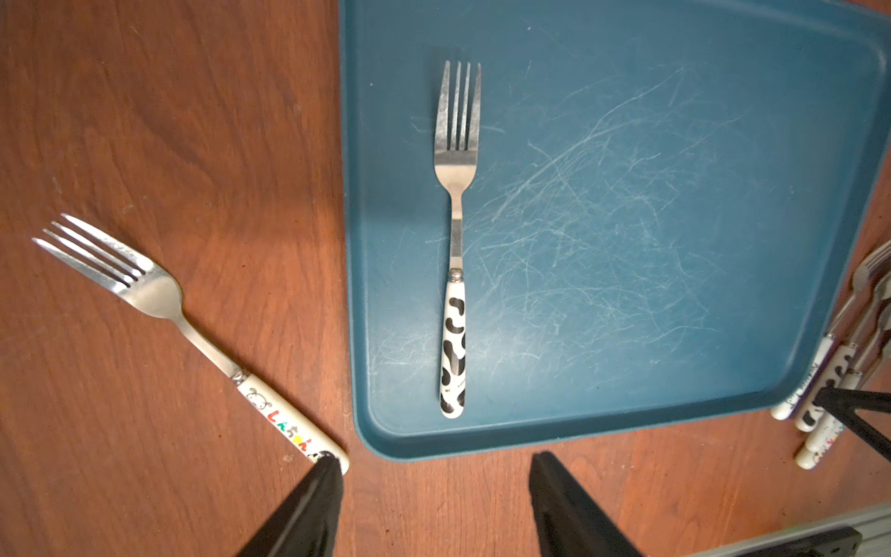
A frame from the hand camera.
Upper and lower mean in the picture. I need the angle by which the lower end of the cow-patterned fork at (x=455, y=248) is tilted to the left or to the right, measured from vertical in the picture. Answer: 1 degree to the left
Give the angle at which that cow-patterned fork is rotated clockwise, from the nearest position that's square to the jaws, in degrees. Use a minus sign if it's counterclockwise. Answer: 1
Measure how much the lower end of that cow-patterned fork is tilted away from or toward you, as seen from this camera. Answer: 7 degrees away from me
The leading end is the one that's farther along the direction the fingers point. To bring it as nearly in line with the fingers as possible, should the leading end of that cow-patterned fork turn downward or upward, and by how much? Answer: turn it 74 degrees downward
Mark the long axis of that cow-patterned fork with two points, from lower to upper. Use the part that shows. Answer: (x=452, y=417) and (x=458, y=61)
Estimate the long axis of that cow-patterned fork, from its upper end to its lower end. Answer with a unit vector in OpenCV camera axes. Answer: [-0.01, 0.98, 0.18]
